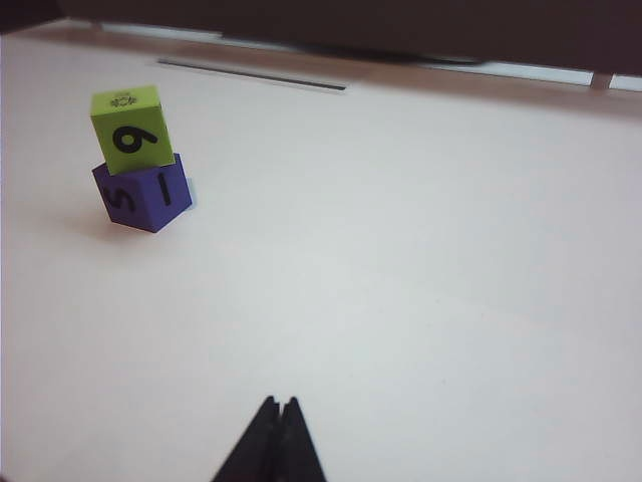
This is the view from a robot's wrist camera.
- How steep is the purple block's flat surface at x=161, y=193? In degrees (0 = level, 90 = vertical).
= 89°
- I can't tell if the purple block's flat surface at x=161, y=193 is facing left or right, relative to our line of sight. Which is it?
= right
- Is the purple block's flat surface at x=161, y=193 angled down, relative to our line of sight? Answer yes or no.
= yes
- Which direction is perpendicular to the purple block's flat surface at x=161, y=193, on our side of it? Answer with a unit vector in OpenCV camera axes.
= [0.89, 0.23, -0.40]
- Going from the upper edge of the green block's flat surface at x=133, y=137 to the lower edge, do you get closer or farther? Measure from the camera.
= farther
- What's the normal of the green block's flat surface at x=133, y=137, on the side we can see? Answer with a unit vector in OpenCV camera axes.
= [0.37, 0.57, -0.73]
